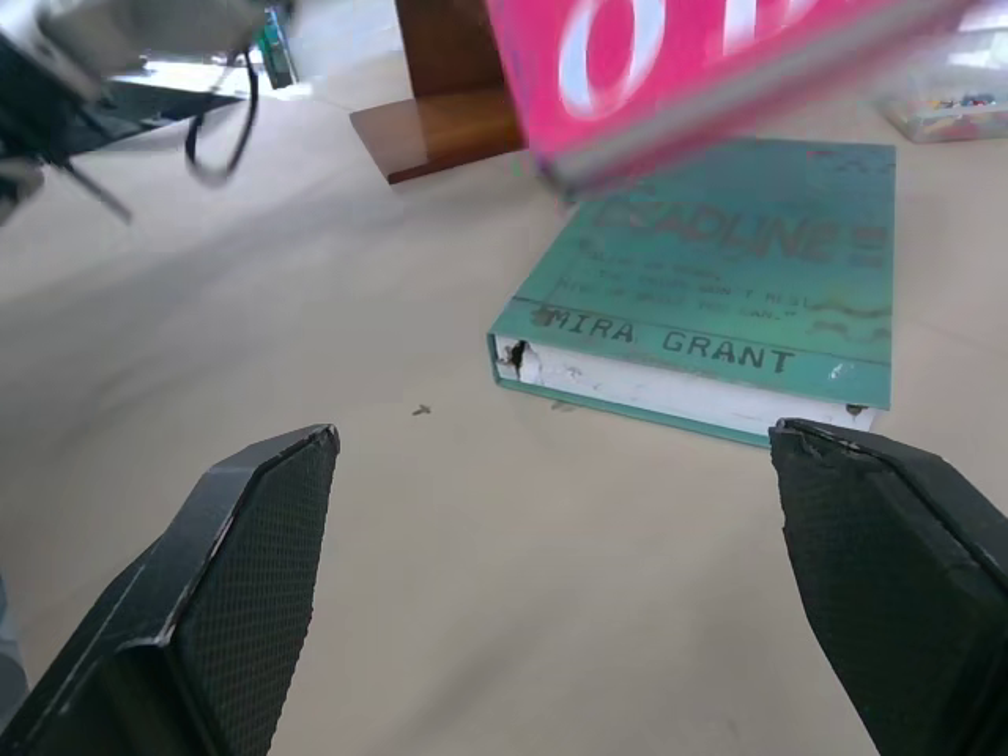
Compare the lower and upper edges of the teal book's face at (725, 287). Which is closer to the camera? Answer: lower
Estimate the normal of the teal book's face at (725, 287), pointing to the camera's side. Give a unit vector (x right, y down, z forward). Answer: [-0.12, -0.73, -0.67]
